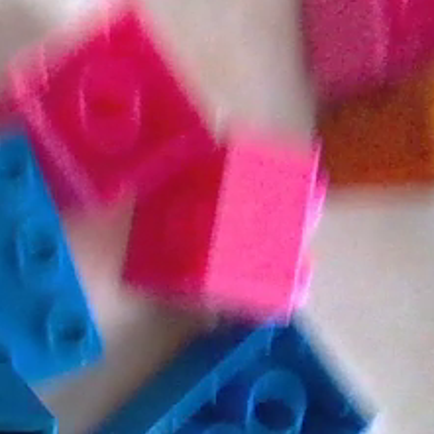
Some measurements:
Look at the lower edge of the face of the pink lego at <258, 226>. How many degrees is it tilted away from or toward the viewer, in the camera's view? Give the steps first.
Normal (right, down, forward): [0.53, -0.10, -0.84]
Result: 6 deg toward the viewer
